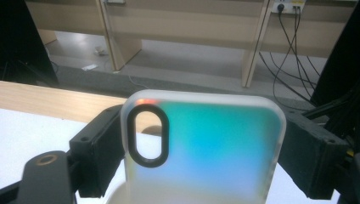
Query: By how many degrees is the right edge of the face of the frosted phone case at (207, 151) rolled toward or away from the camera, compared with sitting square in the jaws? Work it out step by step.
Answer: Normal (right, down, forward): [-0.04, 0.35, -0.94]
Line between the fingertips: [1.00, 0.01, 0.01]
Result: toward by 2 deg
